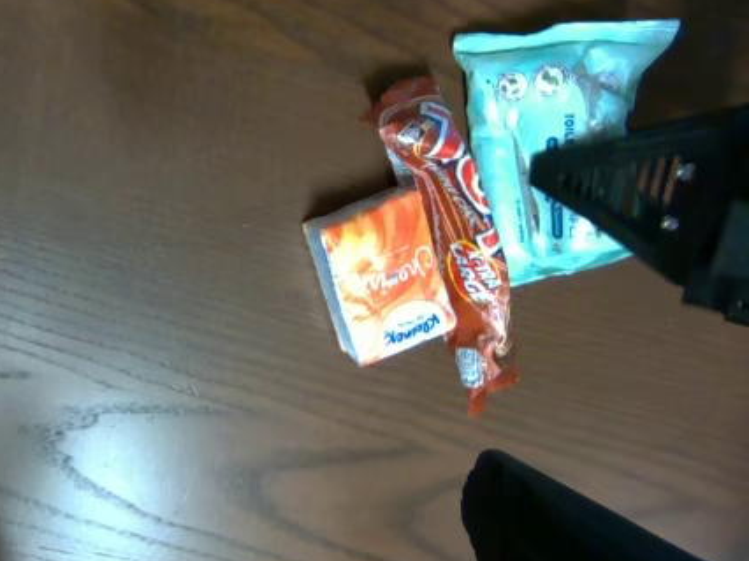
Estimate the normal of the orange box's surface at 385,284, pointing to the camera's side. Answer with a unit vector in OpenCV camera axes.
(0.36, 0.25, -0.90)

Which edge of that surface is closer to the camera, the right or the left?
The left edge.

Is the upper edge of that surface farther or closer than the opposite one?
Closer.

